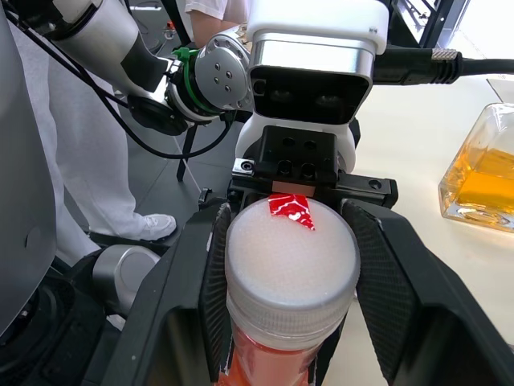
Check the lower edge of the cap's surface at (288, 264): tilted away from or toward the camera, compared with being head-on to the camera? Toward.
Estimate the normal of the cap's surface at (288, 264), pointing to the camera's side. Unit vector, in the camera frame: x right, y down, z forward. (0.01, -0.69, -0.73)
